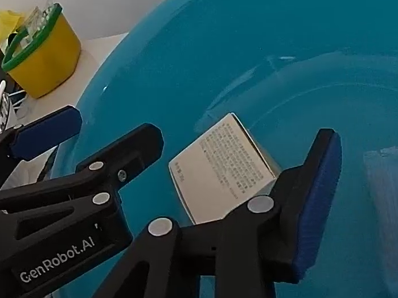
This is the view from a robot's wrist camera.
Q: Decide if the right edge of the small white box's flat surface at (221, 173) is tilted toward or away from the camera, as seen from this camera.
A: toward
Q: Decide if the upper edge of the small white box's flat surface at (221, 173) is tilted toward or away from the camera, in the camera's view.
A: away
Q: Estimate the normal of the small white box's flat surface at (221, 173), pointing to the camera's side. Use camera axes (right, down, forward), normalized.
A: [-0.56, -0.45, -0.70]
